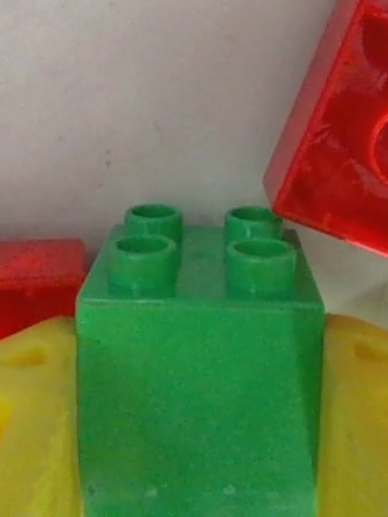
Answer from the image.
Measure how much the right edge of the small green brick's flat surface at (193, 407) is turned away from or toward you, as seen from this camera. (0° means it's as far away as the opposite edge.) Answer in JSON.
{"direction": "toward", "degrees": 2}
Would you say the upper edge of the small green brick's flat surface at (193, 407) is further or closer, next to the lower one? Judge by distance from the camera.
closer
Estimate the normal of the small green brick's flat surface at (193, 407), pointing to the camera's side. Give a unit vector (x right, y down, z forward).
[-0.03, 0.30, -0.95]
